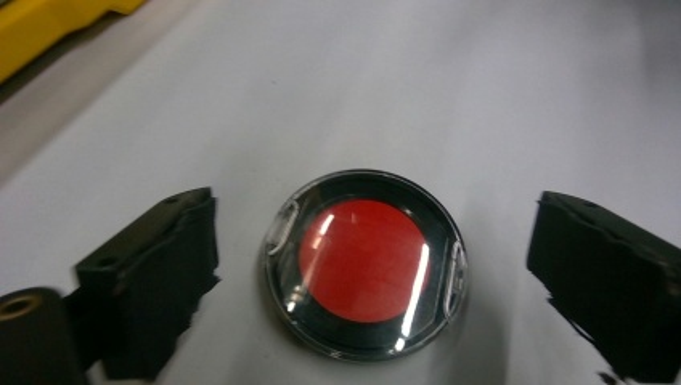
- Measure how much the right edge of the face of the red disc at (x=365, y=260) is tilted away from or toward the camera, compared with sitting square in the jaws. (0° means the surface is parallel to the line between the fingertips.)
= away by 3 degrees
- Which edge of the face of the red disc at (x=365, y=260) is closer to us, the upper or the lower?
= lower
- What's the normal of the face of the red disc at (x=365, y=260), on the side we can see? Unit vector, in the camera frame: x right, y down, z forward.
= (0.06, -0.51, -0.86)
